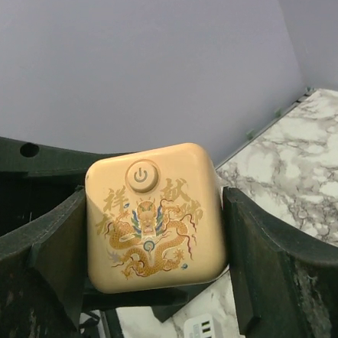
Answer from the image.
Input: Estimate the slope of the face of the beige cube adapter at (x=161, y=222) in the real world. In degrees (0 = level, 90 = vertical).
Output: 40°
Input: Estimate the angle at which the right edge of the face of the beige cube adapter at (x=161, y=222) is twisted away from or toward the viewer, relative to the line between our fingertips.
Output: toward by 8°
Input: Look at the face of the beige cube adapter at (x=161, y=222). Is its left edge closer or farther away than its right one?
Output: farther away
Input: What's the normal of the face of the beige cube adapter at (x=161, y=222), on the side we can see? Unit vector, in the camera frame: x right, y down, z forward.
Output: x=-0.17, y=-0.27, z=-0.95
